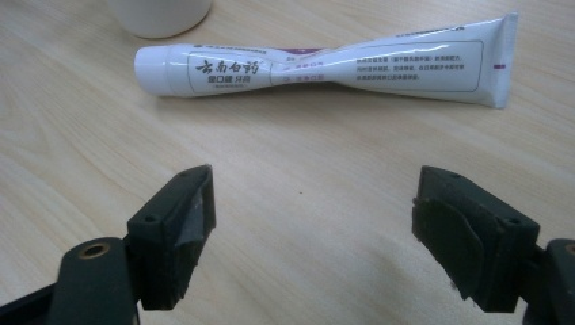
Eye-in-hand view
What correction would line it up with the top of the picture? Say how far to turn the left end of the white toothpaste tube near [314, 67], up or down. turn it up by 2°
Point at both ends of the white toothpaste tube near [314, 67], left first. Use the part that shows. [135, 74] and [514, 60]
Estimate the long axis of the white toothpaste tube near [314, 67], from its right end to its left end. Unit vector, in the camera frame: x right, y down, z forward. x=-1.00, y=0.01, z=0.08
